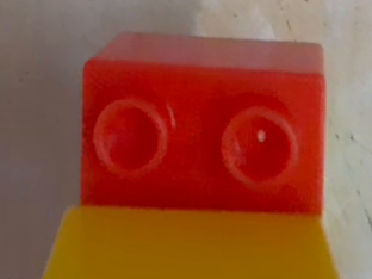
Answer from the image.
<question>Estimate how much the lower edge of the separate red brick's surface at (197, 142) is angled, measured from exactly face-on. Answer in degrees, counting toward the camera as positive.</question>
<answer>-16</answer>
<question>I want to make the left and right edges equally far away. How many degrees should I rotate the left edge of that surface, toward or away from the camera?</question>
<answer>Turn it toward the camera by 2°.</answer>
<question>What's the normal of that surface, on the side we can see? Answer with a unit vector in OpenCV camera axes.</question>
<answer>x=-0.04, y=0.27, z=-0.96</answer>
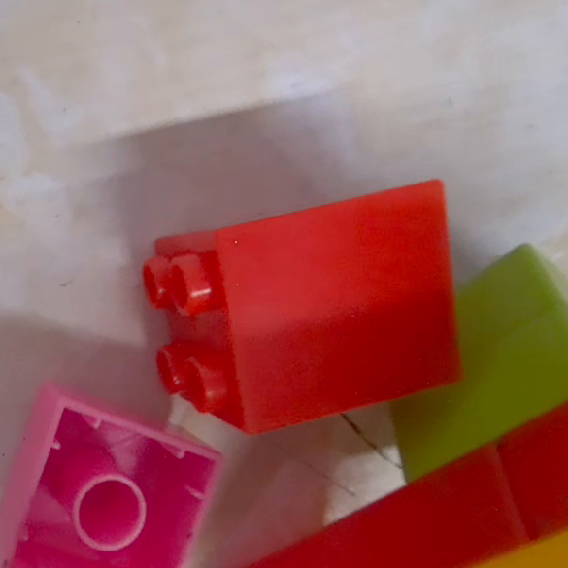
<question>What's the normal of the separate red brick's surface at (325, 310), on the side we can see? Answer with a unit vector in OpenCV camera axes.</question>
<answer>x=0.47, y=0.03, z=-0.88</answer>
